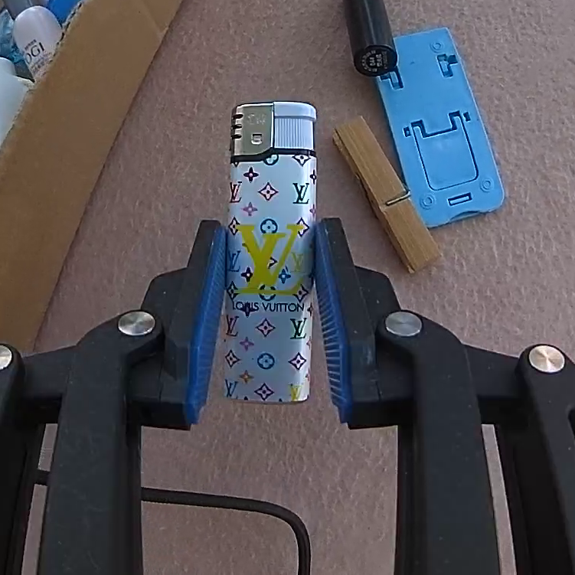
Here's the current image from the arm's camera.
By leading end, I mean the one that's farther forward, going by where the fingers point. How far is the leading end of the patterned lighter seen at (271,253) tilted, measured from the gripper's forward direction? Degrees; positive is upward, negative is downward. 62
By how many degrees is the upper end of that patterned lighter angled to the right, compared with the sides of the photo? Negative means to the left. 0
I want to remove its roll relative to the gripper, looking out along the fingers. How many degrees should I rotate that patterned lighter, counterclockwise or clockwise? 0°.
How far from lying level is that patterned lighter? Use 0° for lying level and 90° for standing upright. 11°.
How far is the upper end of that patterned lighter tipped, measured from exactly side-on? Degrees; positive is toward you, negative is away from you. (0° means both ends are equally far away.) 5
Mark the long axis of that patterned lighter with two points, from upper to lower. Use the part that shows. (272,102) and (271,402)
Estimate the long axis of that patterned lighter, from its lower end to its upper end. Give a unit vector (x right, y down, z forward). (0.00, -0.99, -0.15)
